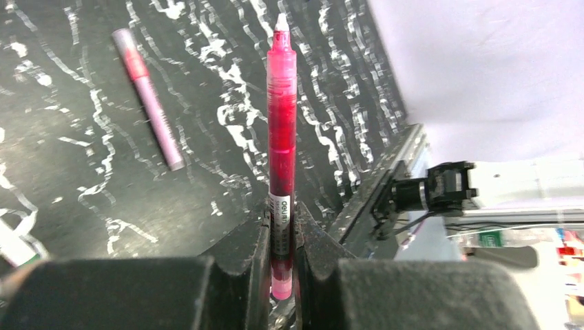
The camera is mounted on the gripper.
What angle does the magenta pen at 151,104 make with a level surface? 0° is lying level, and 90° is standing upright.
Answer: 0°
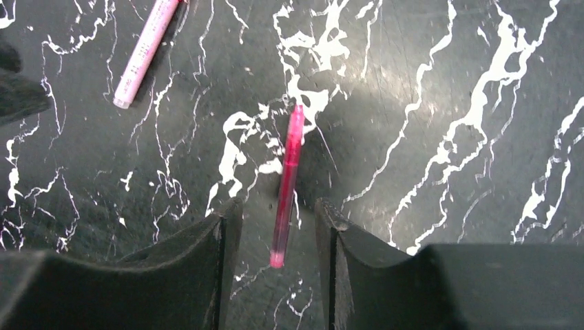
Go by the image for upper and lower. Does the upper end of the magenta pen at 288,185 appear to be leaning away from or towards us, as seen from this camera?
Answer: Towards
